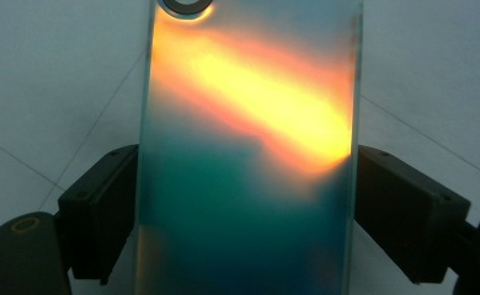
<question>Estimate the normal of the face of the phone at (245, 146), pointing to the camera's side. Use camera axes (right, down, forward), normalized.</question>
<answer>x=0.06, y=-0.05, z=-1.00</answer>
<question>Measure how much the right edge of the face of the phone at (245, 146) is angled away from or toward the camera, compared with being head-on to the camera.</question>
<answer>4° away.</answer>
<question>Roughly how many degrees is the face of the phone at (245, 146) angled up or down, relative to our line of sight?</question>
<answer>3° up.</answer>
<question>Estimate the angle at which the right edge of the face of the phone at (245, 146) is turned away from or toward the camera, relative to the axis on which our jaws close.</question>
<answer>2° toward.</answer>
